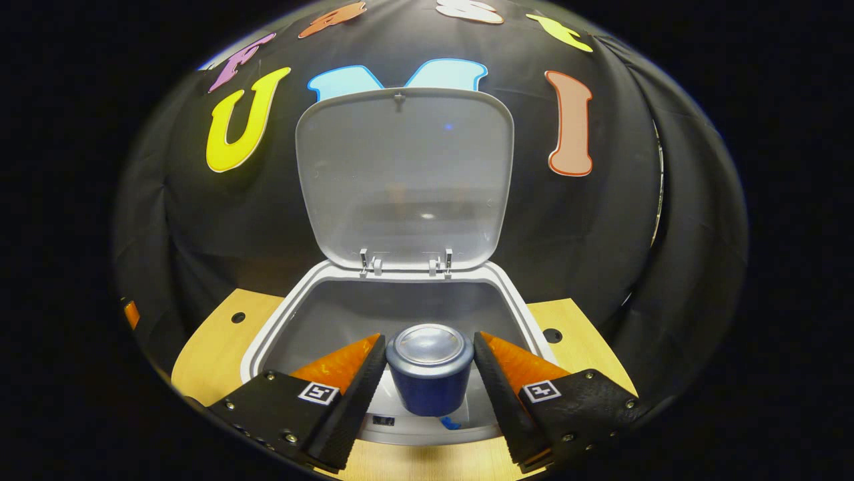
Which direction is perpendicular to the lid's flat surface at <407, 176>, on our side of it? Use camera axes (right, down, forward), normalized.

(-0.02, 0.51, -0.86)

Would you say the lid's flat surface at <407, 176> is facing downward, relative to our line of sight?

Yes.

